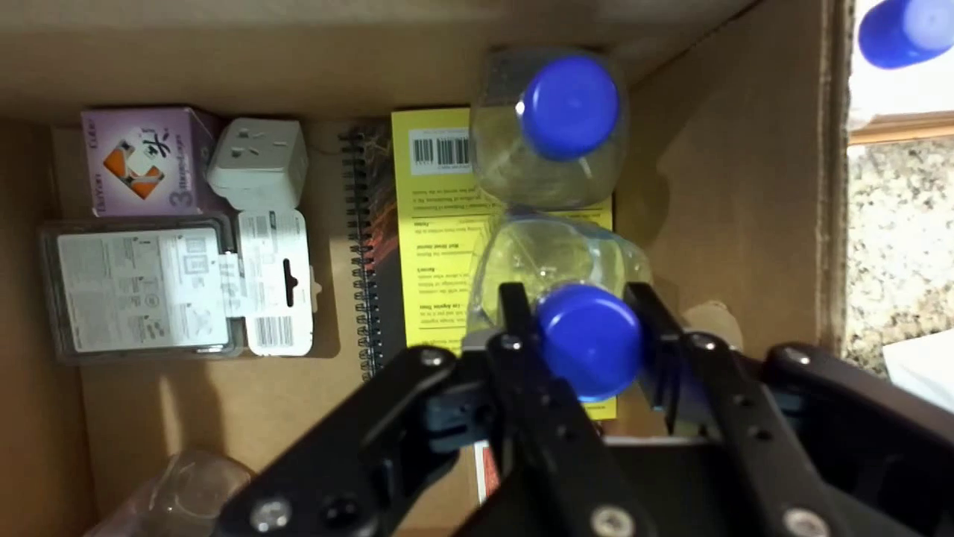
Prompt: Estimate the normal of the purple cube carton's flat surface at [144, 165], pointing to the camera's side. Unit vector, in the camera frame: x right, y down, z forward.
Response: [0.05, 0.16, -0.99]

